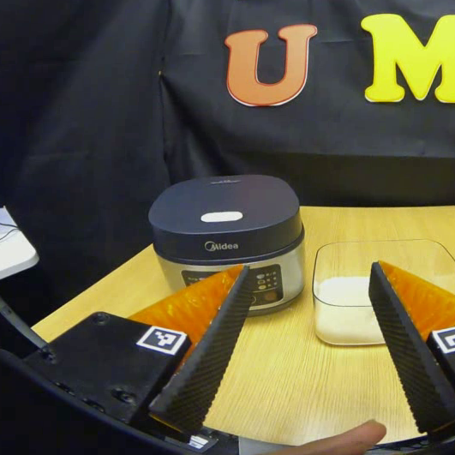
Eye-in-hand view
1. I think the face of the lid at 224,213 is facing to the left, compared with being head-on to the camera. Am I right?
yes
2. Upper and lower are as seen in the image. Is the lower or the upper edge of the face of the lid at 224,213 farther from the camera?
upper
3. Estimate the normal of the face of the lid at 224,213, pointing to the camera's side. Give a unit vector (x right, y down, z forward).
x=-0.13, y=-0.86, z=-0.49
